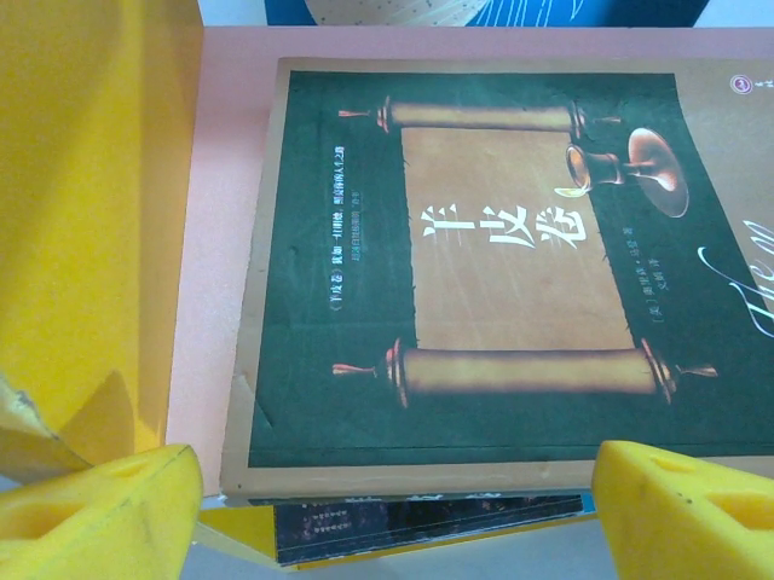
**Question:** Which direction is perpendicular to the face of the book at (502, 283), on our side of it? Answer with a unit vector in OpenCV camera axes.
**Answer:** (0.06, -0.48, -0.88)

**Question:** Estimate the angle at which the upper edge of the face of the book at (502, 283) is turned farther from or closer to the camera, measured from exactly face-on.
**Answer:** 31° farther.

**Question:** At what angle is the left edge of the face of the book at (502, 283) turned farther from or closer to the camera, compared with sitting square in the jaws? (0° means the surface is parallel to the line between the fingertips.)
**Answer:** 5° closer.

